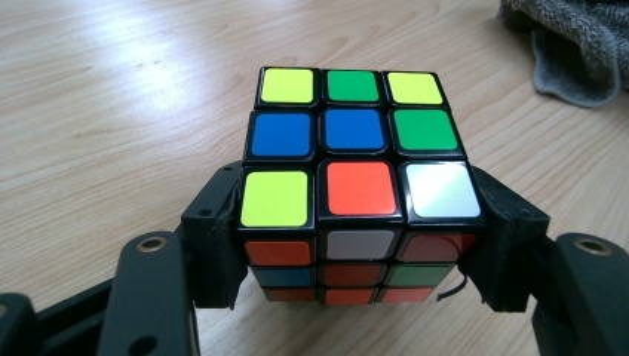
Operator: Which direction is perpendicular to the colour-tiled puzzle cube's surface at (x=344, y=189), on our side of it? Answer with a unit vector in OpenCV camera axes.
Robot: (0.00, -0.54, -0.84)
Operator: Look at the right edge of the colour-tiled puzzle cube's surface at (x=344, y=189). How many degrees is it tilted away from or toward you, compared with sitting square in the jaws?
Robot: 0 deg
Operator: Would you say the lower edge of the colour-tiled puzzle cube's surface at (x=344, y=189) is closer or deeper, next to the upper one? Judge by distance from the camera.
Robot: closer
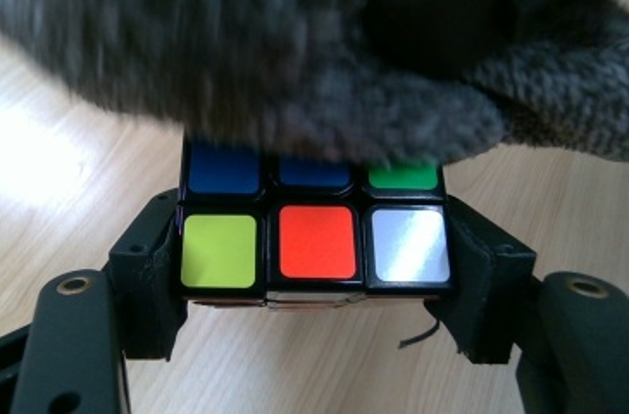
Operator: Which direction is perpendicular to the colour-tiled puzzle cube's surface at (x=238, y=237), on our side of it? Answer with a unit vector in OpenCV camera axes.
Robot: (0.12, -0.38, -0.92)
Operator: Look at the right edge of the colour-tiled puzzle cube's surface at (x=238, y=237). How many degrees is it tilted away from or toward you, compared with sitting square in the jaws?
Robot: 0 deg
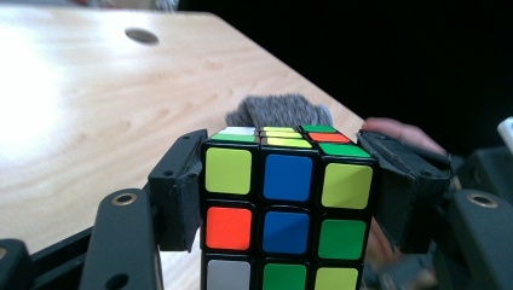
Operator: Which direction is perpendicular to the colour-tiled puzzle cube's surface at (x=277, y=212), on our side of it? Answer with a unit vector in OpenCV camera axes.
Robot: (-0.06, 0.16, -0.98)
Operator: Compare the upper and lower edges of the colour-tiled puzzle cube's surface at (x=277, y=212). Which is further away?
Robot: the lower edge
